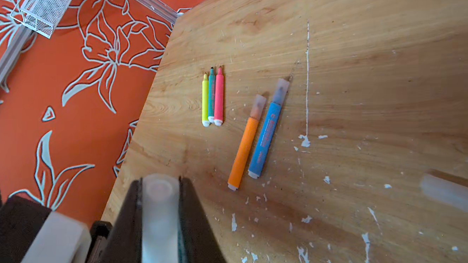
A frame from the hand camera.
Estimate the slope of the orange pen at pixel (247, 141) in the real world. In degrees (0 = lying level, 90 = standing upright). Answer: 0°.
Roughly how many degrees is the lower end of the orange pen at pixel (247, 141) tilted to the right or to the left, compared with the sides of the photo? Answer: 18° left.
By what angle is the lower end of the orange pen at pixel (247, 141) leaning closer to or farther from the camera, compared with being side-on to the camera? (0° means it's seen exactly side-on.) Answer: 4° closer.
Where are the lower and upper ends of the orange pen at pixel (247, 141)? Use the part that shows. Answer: (231, 189) and (261, 95)
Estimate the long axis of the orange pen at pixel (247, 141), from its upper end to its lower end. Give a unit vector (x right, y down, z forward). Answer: (-0.37, 0.93, -0.08)
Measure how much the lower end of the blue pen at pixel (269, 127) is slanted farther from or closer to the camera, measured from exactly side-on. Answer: 8° closer.
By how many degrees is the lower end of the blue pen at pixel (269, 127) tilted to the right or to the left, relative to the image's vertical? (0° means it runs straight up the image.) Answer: 18° left.
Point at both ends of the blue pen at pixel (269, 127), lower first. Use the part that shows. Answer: (252, 177) and (284, 79)
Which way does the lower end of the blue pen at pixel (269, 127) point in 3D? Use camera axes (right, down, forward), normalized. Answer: (-0.38, 0.92, -0.07)
